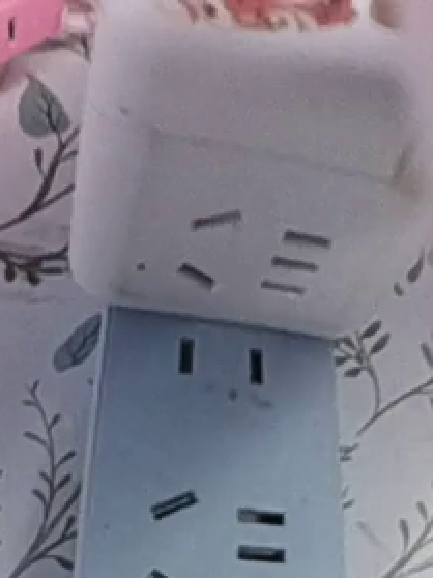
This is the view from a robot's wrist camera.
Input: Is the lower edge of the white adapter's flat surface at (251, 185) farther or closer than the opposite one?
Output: farther
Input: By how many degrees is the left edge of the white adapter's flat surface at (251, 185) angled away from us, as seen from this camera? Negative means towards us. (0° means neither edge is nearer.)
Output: -2
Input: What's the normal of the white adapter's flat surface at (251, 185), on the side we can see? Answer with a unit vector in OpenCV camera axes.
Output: x=0.00, y=0.78, z=-0.62
